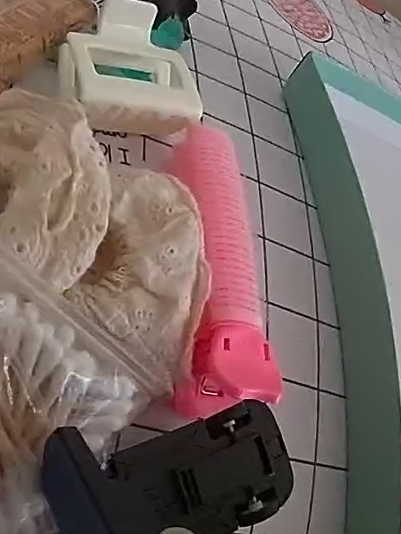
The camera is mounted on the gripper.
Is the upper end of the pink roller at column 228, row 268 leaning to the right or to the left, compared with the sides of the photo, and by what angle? 6 degrees to the left
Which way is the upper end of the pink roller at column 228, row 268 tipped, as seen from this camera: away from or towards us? Away from us
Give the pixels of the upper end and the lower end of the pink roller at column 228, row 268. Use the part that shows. column 204, row 123 and column 236, row 415
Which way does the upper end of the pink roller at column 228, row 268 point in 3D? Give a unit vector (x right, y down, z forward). x=-0.07, y=-0.87, z=0.50
